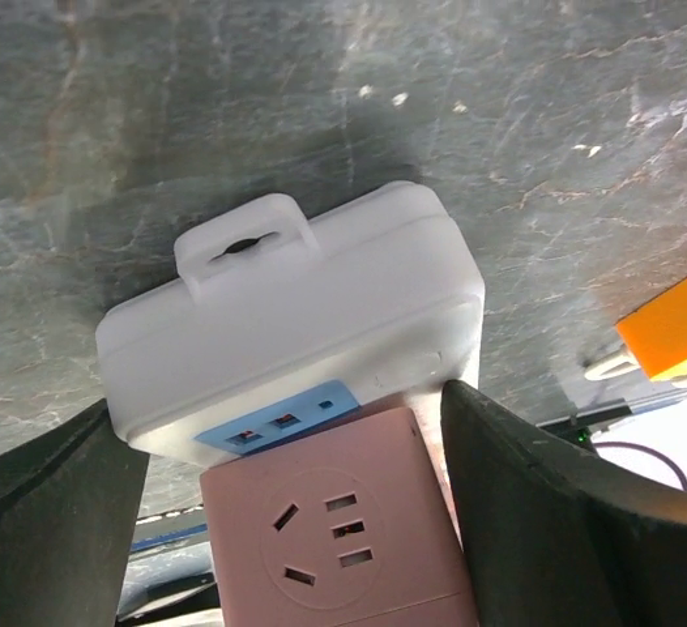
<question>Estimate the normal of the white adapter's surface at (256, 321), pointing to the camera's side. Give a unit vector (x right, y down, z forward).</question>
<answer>[-0.16, -0.19, -0.97]</answer>
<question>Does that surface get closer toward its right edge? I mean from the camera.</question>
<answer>Yes.</answer>
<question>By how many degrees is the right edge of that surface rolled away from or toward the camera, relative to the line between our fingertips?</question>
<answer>Toward the camera by 13 degrees.</answer>
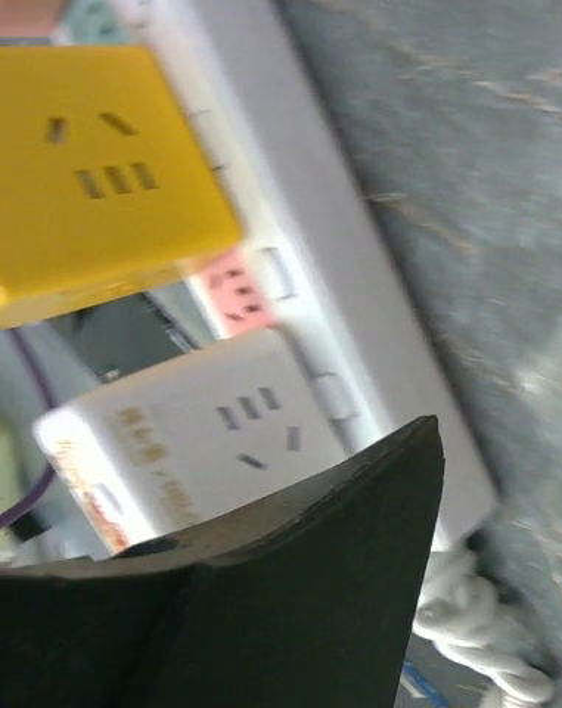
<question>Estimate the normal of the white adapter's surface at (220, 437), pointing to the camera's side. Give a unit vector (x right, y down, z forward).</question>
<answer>[0.39, -0.19, -0.90]</answer>
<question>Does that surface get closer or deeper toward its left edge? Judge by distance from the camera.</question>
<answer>Closer.</answer>
